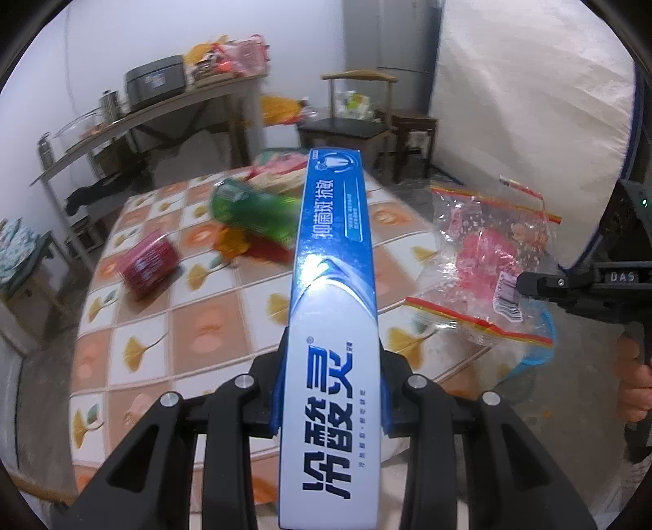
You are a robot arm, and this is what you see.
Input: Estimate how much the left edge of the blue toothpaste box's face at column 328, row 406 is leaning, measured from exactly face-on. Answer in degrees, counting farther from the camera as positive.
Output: -1
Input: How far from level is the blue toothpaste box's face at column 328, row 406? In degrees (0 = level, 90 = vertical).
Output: 5 degrees
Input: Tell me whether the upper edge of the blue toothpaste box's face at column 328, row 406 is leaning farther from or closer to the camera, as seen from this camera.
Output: farther
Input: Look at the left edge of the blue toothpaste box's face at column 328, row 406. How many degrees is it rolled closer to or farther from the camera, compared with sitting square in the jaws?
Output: 0 degrees
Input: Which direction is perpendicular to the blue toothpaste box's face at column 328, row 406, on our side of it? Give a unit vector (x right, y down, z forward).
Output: [0.01, -0.67, -0.74]
